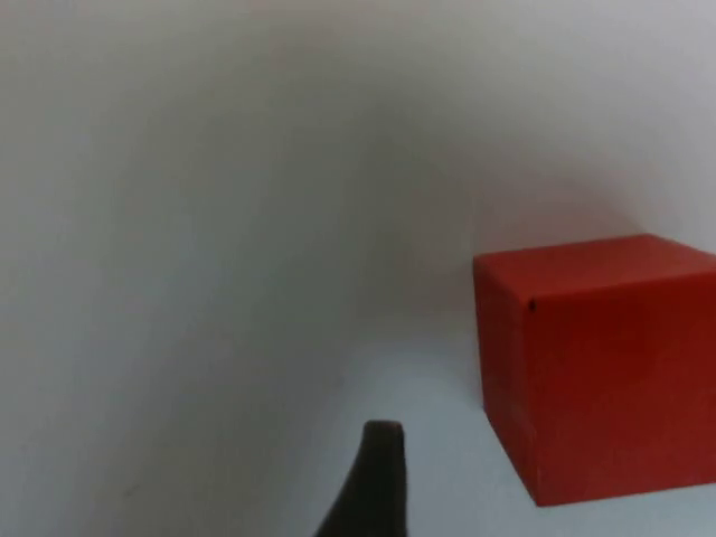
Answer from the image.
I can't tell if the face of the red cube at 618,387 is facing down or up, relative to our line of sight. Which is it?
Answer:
Down.
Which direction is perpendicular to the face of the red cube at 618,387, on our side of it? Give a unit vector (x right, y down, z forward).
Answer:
[0.03, 0.15, -0.99]
